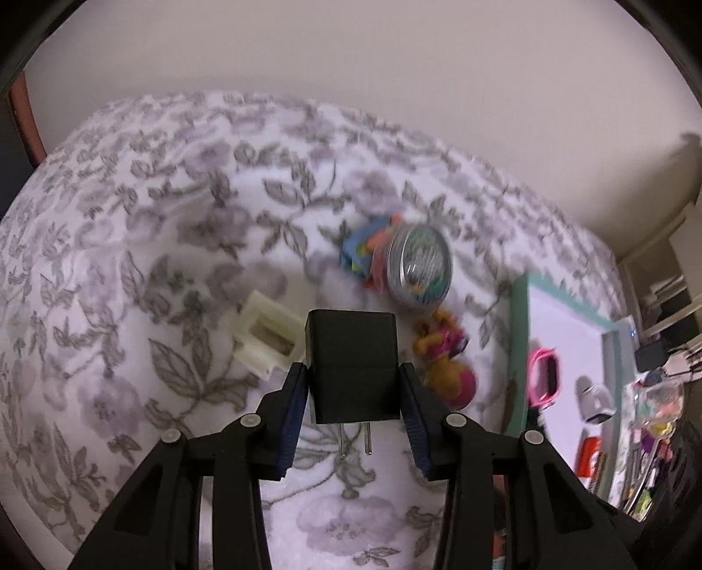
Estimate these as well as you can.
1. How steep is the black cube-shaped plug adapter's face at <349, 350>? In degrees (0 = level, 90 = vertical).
2 degrees.
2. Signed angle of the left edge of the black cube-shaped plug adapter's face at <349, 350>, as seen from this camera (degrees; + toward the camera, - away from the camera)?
10
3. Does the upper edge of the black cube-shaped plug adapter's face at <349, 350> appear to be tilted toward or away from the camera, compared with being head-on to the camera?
Away.
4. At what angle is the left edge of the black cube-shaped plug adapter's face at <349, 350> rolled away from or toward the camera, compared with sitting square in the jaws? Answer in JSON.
{"direction": "toward", "degrees": 9}
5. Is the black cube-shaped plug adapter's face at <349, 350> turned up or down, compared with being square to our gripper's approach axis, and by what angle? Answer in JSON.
{"direction": "up", "degrees": 41}
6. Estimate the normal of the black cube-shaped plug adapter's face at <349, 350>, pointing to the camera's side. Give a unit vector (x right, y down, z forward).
x=0.17, y=-0.48, z=-0.86
